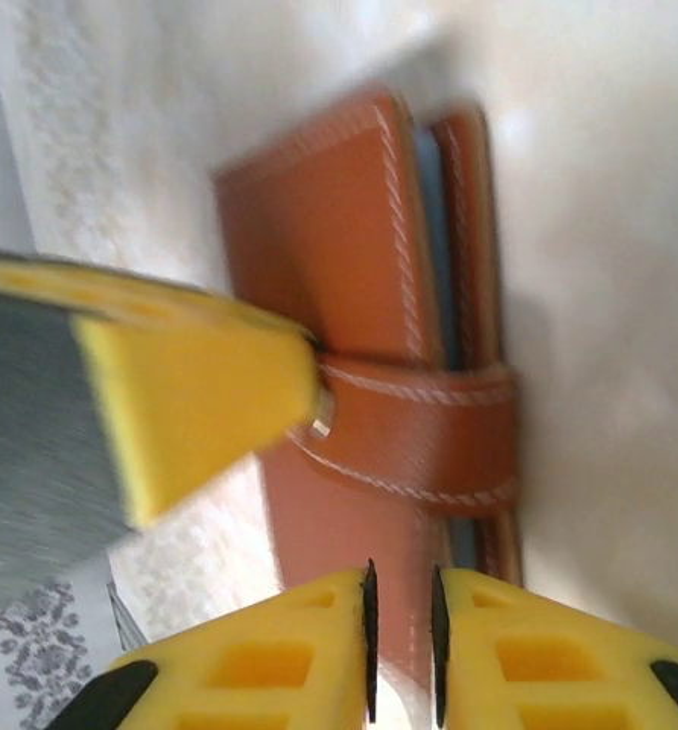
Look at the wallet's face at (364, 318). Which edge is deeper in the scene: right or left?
The left edge.

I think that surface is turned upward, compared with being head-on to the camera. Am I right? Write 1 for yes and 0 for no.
0

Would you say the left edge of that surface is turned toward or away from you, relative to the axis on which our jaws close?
Away from me.

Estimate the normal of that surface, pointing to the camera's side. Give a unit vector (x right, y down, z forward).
[-0.85, 0.21, -0.48]

